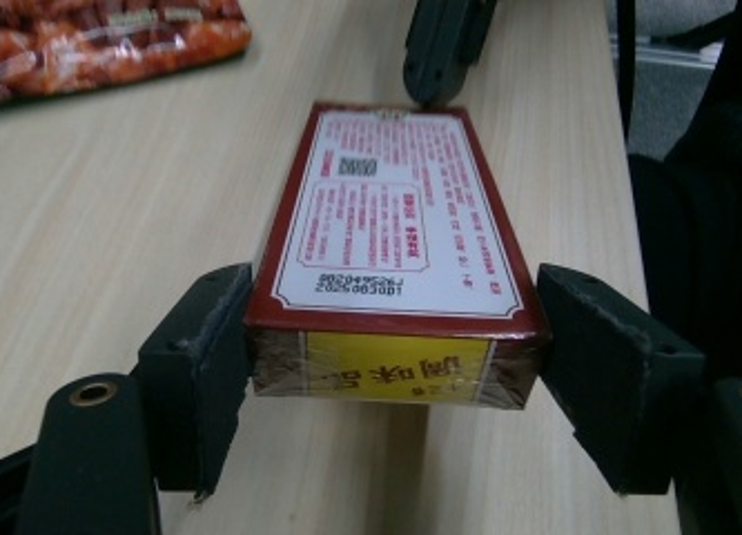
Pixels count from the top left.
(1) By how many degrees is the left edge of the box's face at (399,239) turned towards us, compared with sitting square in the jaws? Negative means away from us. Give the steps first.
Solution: Normal (right, down, forward): (0.05, -0.76, -0.65)
Line between the fingertips: (1.00, 0.00, 0.04)
Result: 1
